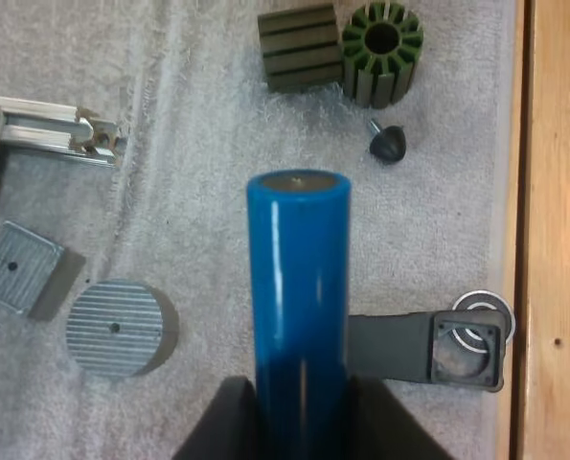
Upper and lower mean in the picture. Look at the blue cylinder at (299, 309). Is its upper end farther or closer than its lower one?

Closer.

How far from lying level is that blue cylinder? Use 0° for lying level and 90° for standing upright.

31°.

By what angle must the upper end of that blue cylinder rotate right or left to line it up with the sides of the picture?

Turn it 1° right.

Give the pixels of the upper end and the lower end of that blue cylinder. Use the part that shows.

(297, 170) and (301, 459)

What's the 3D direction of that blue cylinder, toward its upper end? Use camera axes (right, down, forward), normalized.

x=-0.02, y=-0.94, z=-0.35

